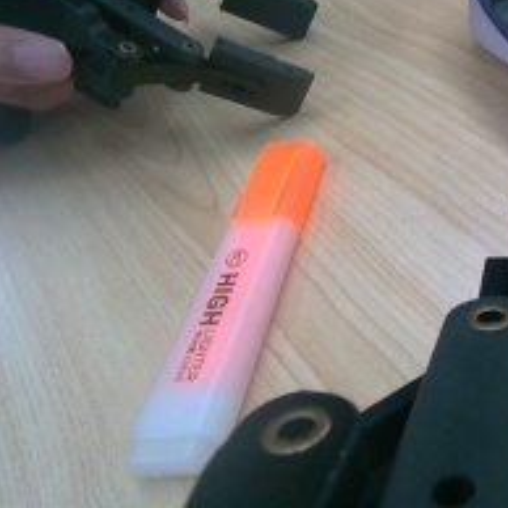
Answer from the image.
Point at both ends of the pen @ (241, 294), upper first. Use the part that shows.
(303, 139) and (168, 479)
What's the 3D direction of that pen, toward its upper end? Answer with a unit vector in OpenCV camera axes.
x=0.28, y=-0.82, z=0.51
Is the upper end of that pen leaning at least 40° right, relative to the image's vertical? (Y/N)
N
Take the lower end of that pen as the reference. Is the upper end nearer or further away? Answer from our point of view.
further away
